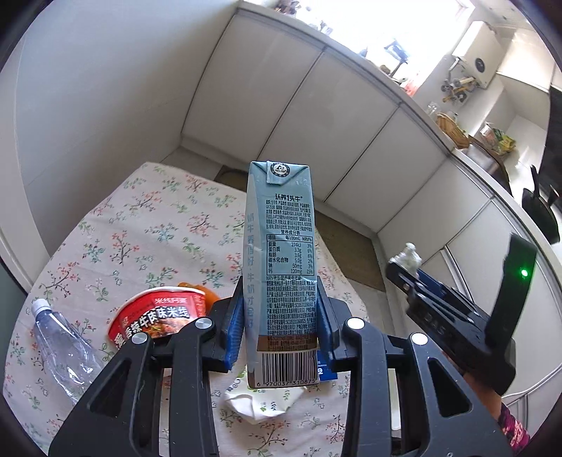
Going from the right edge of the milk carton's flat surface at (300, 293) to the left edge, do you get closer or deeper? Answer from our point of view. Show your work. Normal (right, down, forward): (0.15, -0.25, -0.96)
Result: Closer
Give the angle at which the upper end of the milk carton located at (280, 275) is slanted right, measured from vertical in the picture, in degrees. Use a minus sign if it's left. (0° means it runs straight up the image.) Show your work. Ends: upper (279, 160); lower (282, 388)
Result: -1
